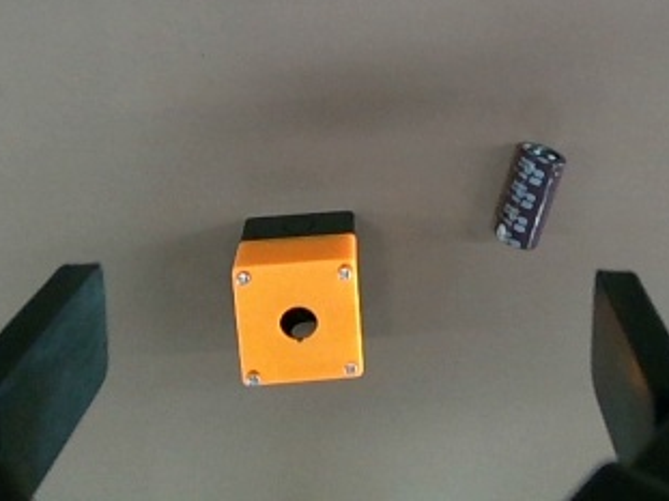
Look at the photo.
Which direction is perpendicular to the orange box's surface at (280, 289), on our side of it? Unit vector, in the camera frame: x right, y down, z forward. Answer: (0.00, 0.48, -0.88)
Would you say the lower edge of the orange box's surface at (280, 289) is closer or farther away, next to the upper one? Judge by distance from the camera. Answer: Farther away
